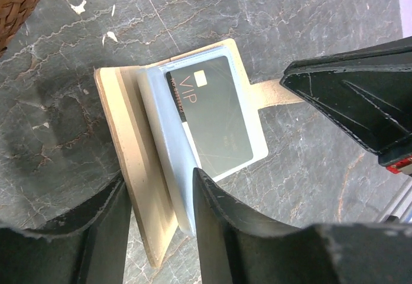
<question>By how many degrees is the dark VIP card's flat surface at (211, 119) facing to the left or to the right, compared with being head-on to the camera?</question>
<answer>32° to the right</answer>
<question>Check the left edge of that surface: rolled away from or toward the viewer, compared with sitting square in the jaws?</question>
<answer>Toward the viewer</answer>
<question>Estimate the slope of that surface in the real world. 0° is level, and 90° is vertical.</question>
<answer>11°</answer>
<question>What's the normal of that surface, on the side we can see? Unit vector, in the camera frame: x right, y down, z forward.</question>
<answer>x=0.51, y=0.04, z=-0.86</answer>
